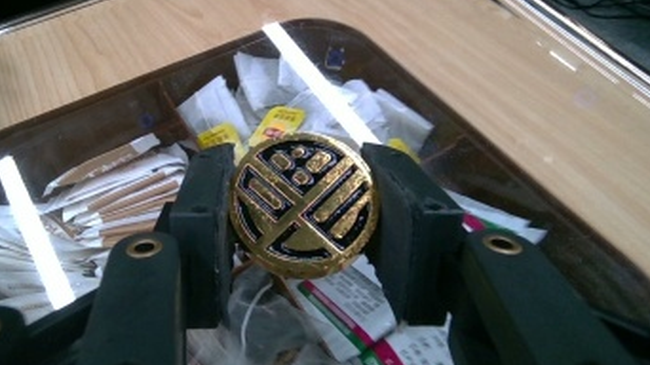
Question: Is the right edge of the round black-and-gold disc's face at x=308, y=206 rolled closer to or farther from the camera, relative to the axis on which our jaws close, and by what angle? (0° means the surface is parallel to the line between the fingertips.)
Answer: Closer by 6°.

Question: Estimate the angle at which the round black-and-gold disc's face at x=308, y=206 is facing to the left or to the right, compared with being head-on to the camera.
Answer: 0°.

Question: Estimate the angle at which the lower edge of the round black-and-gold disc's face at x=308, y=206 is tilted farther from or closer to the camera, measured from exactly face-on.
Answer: Closer by 22°.

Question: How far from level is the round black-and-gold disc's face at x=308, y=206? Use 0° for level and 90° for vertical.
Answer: 9°.

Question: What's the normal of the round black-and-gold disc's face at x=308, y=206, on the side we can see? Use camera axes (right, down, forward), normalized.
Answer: [0.04, -0.42, -0.91]

